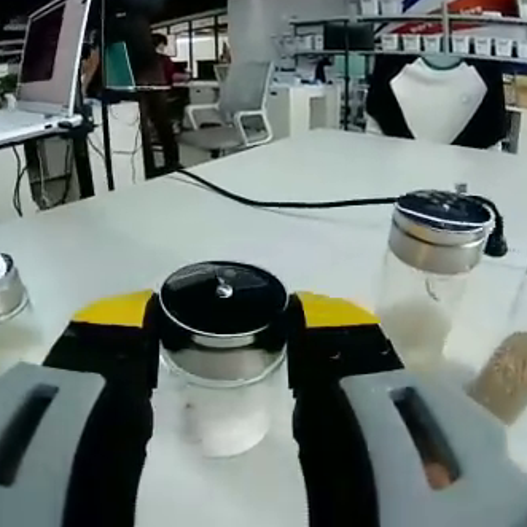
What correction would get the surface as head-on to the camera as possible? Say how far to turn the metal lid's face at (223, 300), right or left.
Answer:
turn it 4 degrees left
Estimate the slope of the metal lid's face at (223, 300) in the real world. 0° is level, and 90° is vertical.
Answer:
4 degrees
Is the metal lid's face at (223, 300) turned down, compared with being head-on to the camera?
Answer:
no
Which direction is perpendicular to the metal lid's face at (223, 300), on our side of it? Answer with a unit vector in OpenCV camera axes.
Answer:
(0.09, -0.83, -0.55)
